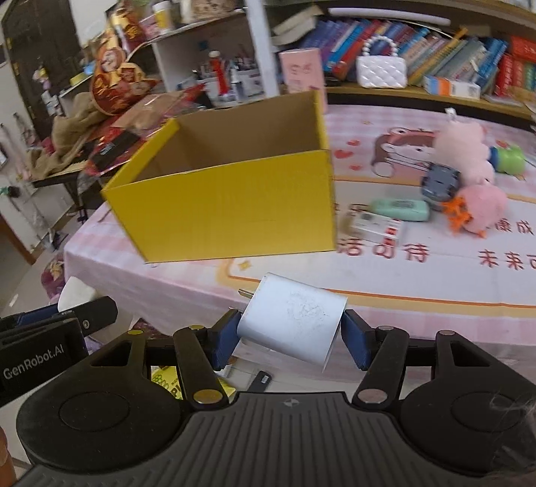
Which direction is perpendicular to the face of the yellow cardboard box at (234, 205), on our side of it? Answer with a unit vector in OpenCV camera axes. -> x=-0.11, y=0.70, z=-0.70
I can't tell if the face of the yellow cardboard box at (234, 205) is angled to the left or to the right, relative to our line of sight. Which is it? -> Left
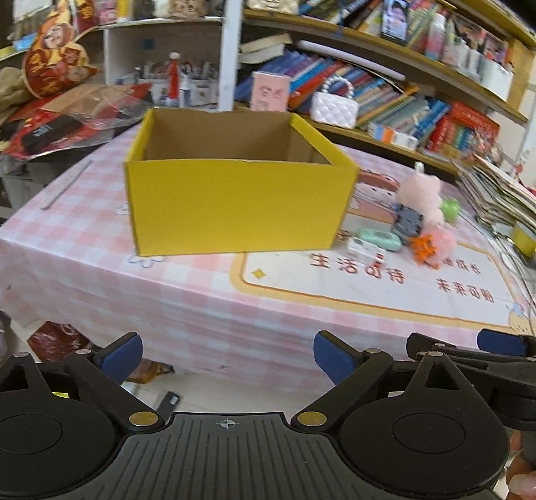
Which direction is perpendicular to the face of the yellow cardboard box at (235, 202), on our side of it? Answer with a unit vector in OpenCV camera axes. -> x=0.23, y=0.67, z=-0.70
